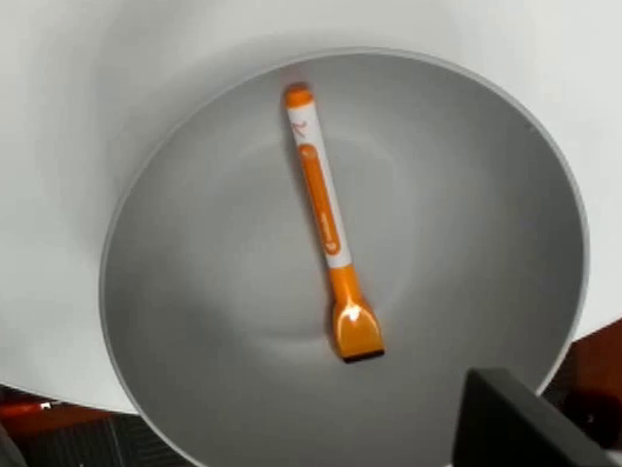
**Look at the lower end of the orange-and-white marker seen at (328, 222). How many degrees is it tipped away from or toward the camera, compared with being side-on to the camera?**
21° away

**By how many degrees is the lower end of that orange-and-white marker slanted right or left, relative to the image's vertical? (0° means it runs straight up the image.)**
15° right

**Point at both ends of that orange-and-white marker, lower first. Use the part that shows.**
(365, 359) and (292, 84)

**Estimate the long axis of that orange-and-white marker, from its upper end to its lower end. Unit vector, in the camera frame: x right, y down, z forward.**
[0.25, 0.90, 0.36]

